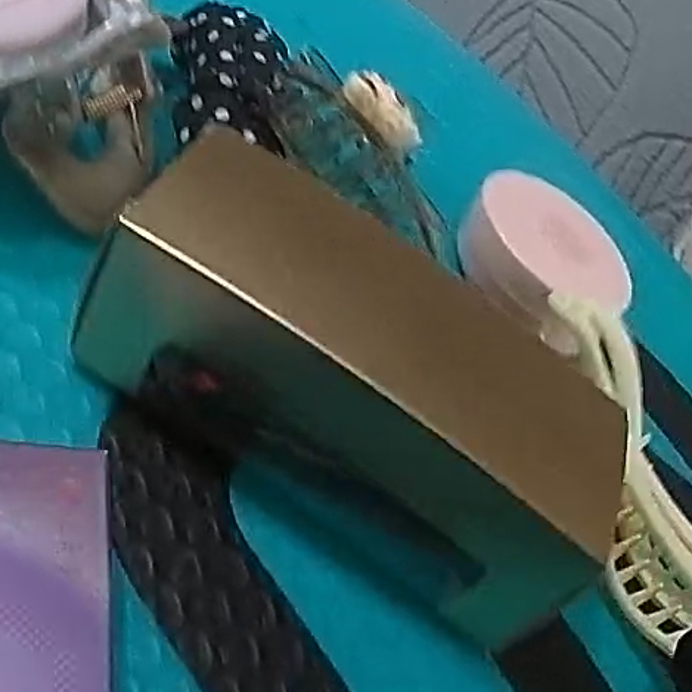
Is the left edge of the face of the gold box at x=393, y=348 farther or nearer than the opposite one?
Nearer.
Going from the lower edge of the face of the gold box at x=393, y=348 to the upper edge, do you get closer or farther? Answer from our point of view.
Farther.
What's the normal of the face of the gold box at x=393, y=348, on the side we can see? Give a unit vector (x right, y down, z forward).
x=0.46, y=-0.62, z=-0.64
